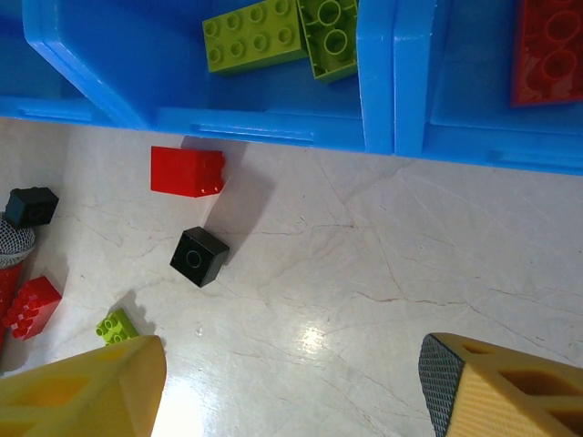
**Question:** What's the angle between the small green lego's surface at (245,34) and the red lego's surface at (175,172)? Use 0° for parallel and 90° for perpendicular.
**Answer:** 3 deg.

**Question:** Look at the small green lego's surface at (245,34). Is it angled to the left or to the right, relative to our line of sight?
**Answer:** Left.

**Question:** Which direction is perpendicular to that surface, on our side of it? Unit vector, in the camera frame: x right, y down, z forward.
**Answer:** x=-0.36, y=0.20, z=-0.91

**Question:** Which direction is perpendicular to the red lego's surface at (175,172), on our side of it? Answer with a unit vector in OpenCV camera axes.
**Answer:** x=-0.36, y=0.16, z=-0.92

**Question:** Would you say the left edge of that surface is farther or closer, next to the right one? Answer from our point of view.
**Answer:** Farther.

